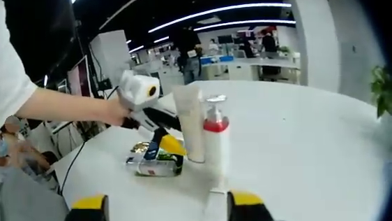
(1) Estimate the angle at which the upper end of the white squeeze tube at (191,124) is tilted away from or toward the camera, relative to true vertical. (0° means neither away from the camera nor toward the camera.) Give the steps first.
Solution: Ends: upper (184,84); lower (196,163)
Axis, lower to upper (right, down, forward): (-0.13, -0.94, -0.31)
Up: (-0.15, -0.92, -0.37)
Result: away by 4 deg
